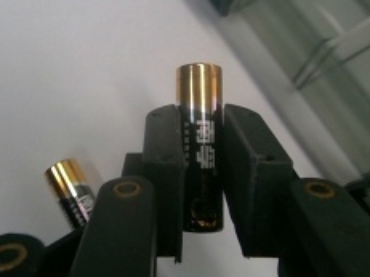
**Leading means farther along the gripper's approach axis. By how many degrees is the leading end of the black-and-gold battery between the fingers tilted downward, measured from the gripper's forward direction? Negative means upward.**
-65

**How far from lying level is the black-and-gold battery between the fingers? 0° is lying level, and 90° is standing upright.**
7°

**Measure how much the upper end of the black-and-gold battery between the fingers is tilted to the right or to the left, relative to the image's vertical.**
2° to the left

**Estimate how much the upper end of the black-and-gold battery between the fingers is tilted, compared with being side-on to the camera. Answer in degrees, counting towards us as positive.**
-4

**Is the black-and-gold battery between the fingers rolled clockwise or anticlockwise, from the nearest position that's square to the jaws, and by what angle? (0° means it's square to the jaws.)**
1° anticlockwise

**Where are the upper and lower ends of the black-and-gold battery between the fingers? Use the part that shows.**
(200, 63) and (205, 231)

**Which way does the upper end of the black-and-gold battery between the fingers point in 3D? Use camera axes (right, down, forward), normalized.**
[-0.02, -1.00, 0.09]

